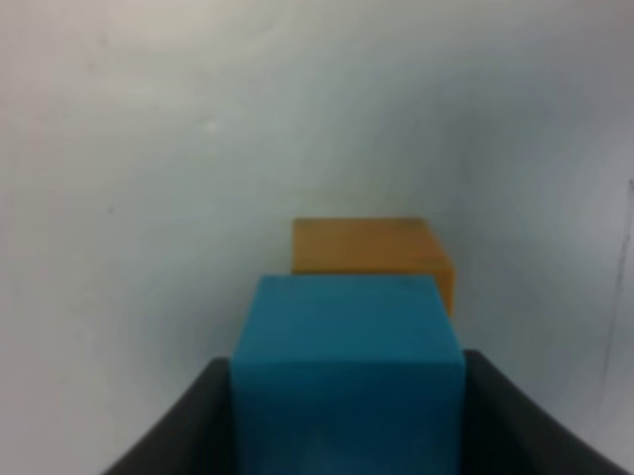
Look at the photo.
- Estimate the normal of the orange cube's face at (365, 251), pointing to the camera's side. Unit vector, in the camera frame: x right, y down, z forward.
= x=0.03, y=-0.92, z=-0.38
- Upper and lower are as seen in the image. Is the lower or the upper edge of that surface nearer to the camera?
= The lower edge.
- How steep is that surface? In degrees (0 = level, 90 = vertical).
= 84 degrees.
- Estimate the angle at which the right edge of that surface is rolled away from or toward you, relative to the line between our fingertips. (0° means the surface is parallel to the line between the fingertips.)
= Away from me by 2 degrees.
